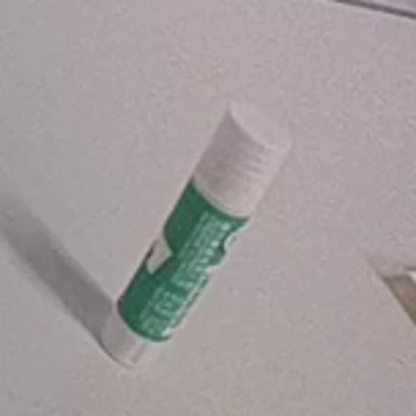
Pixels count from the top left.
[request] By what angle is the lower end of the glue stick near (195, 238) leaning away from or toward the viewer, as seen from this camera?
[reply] 31° away from the viewer
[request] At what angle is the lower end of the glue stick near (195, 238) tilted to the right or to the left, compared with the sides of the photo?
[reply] 32° to the left
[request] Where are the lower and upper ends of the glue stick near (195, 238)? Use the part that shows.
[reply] (116, 358) and (267, 113)
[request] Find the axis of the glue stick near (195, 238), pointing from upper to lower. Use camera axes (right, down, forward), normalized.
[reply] [-0.48, 0.73, 0.48]
